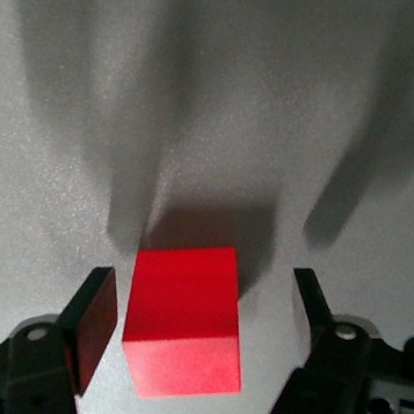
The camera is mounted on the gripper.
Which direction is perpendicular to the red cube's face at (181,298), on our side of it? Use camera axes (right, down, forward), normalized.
[-0.08, -0.70, -0.71]
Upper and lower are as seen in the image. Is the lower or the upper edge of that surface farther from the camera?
upper
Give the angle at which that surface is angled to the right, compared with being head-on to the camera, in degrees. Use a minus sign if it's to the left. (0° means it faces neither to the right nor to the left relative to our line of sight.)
-8
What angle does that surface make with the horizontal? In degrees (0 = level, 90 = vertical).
89 deg
